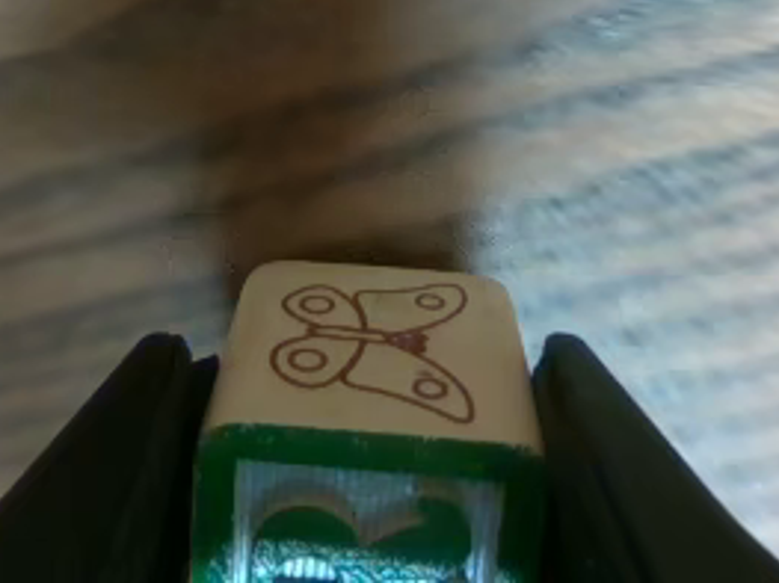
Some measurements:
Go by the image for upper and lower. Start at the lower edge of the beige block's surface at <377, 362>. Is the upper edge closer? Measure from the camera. no
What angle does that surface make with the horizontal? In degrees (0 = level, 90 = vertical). 86 degrees
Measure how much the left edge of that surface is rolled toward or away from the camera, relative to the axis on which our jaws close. 2 degrees toward
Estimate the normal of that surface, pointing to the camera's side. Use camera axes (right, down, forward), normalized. x=0.07, y=-0.91, z=-0.40
